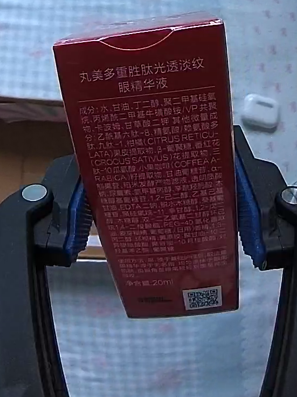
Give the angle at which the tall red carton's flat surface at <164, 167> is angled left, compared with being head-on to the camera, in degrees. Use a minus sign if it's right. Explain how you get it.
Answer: Normal (right, down, forward): x=-0.05, y=0.54, z=-0.84
Result: 0
